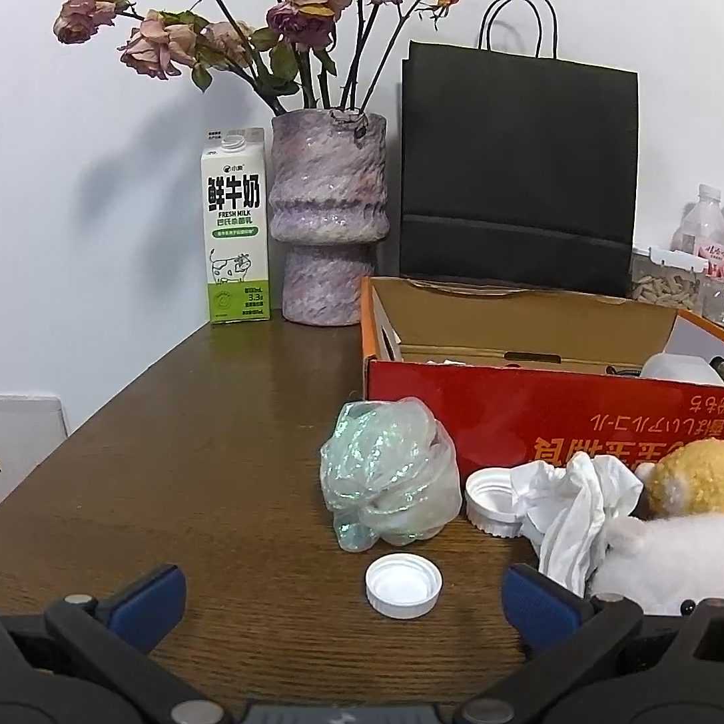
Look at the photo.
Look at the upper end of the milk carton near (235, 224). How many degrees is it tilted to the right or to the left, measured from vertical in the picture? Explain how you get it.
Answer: Ends: upper (232, 129); lower (239, 321)
Result: 2° to the left.
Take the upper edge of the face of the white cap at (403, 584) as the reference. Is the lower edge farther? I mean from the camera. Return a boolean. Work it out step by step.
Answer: Normal (right, down, forward): (-0.02, -0.92, -0.38)
Result: False
